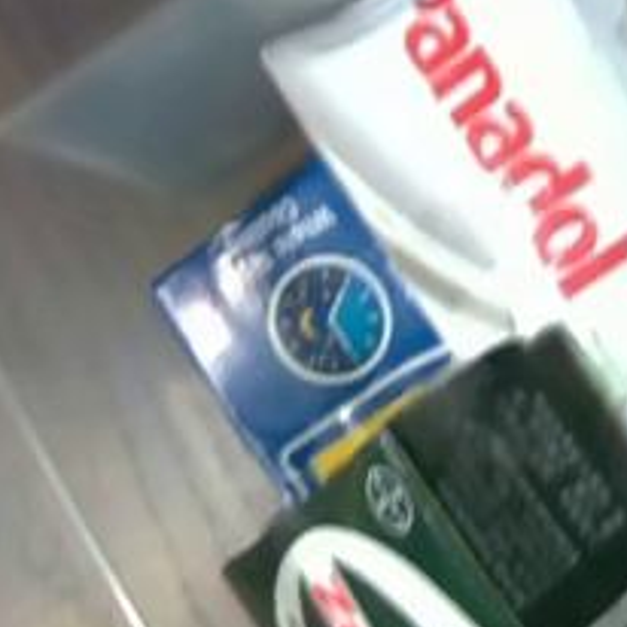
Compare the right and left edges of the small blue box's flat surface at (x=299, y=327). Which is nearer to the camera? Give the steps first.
Normal (right, down, forward): [-0.53, 0.03, -0.85]
Result: the right edge

